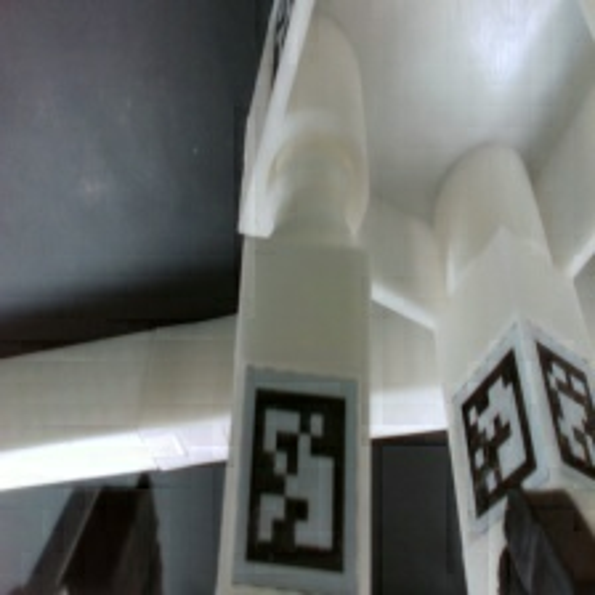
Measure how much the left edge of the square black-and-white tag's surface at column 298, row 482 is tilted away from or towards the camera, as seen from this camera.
away by 1°
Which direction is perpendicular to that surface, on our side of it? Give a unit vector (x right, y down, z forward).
[-0.02, -0.34, -0.94]
